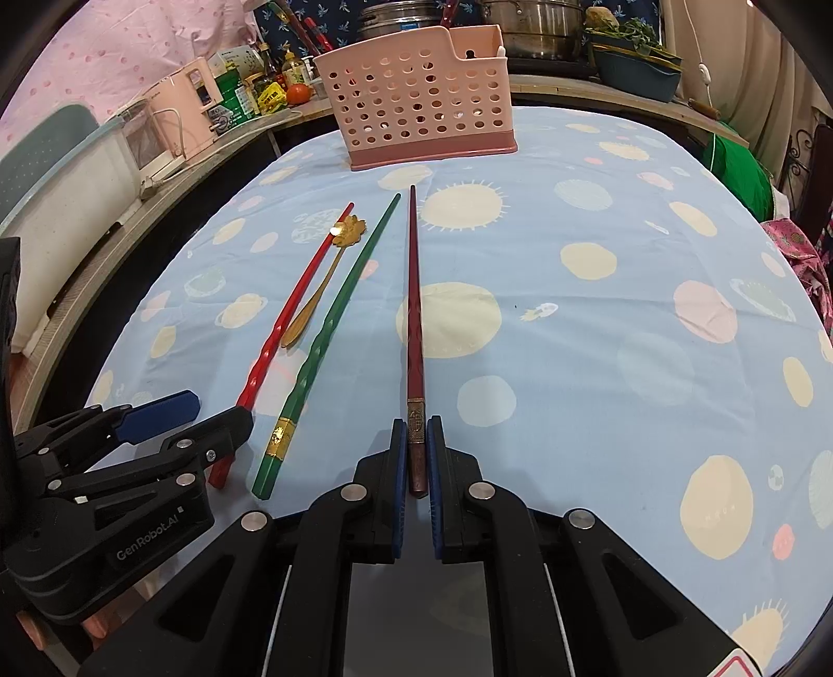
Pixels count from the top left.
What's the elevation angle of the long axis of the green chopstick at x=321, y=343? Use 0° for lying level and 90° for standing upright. 1 degree
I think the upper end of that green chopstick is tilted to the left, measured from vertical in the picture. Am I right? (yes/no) no
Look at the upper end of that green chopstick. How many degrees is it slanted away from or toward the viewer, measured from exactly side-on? 38 degrees away from the viewer
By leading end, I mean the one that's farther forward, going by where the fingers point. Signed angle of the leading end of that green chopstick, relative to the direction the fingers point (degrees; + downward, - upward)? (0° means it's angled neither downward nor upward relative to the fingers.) -41
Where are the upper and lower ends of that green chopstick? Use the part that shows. x=399, y=194 and x=259, y=498
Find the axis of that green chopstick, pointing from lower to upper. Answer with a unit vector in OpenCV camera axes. x=0.22, y=-0.79, z=0.58
